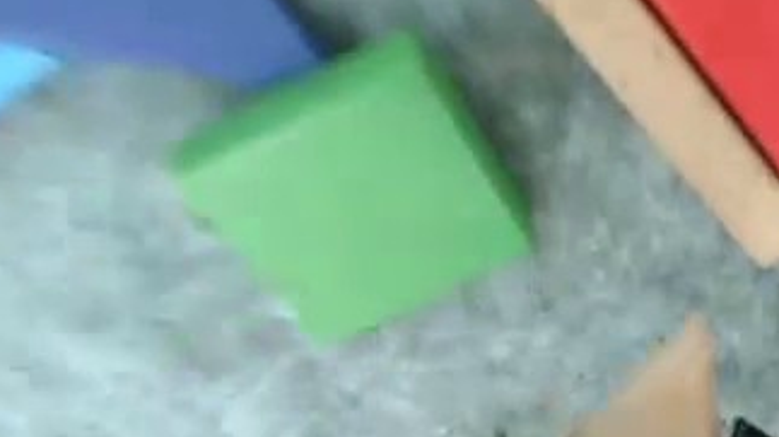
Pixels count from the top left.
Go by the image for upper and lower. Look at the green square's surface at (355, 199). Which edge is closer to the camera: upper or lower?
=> the upper edge
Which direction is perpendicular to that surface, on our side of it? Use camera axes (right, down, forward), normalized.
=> (-0.07, 0.60, -0.80)
